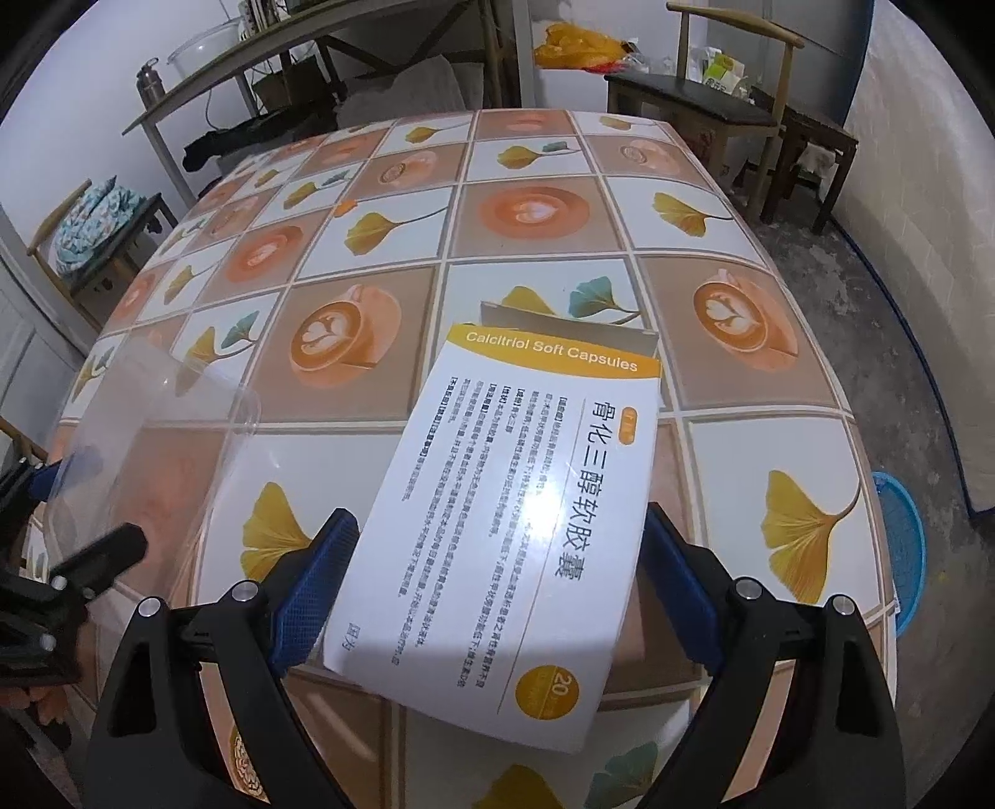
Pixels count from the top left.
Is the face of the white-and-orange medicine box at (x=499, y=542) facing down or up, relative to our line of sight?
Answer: Up
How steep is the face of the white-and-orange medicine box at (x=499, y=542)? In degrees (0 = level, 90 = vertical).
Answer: 1 deg
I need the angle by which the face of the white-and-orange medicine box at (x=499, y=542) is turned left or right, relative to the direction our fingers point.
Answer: Left by 8 deg
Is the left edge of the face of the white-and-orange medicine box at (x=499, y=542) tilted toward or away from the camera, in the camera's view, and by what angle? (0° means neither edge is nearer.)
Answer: Away by 5 deg
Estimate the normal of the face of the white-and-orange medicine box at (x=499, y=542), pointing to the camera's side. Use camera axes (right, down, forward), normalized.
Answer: x=-0.09, y=-0.50, z=-0.86
